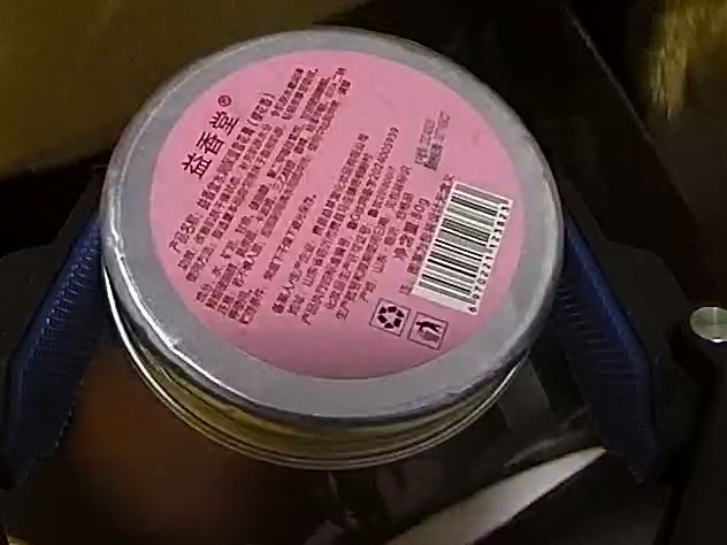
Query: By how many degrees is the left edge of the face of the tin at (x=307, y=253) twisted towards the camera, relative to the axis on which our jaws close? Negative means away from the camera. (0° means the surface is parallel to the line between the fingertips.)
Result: 5
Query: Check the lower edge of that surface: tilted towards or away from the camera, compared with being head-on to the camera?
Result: Towards the camera
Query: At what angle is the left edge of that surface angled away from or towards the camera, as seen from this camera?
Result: 4° towards the camera
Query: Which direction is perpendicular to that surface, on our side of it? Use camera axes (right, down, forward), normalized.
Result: (0.14, -0.37, -0.92)
